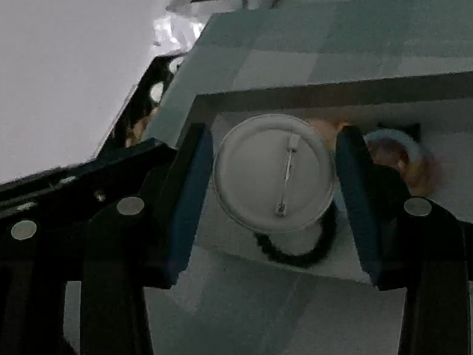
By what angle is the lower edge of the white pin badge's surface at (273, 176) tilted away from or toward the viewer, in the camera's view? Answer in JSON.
{"direction": "toward", "degrees": 13}

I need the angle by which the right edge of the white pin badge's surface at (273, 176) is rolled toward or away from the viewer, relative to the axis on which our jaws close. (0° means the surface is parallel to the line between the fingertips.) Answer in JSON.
{"direction": "toward", "degrees": 1}

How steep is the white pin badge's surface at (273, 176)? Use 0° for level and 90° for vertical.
31 deg

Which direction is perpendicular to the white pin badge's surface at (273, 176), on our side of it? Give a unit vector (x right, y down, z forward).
x=-0.10, y=-0.23, z=-0.97

